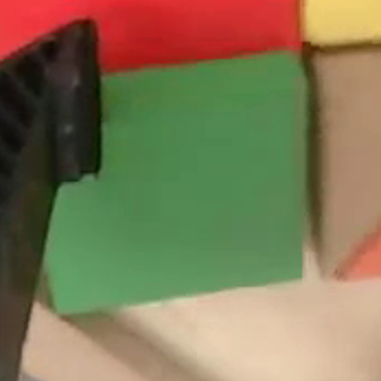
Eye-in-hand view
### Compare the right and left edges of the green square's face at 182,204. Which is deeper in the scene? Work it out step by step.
Normal (right, down, forward): [0.13, 0.54, -0.83]
Result: Right

